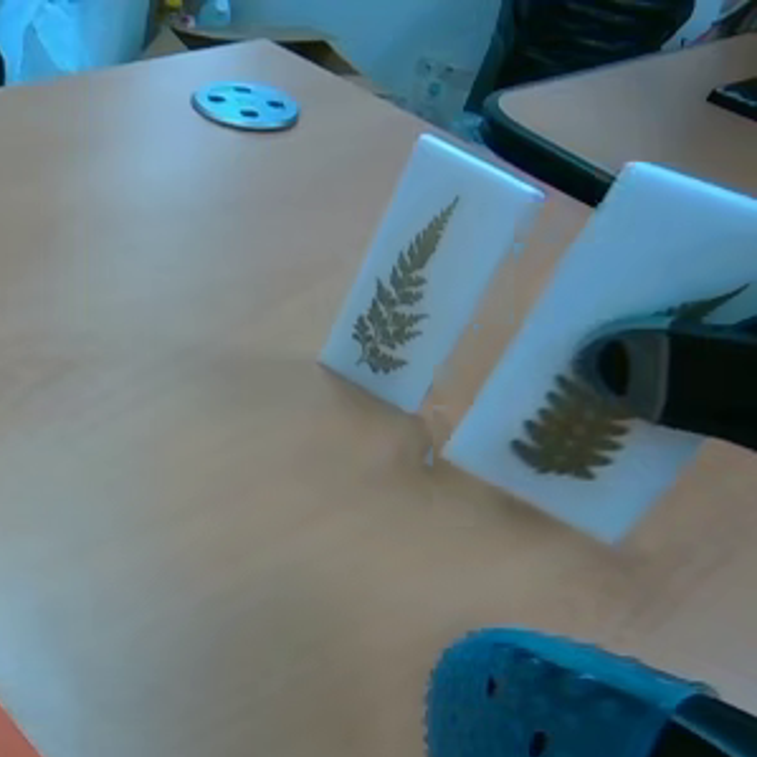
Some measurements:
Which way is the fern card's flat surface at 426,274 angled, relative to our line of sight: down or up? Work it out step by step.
Normal (right, down, forward): x=-0.36, y=0.36, z=-0.86
Result: down
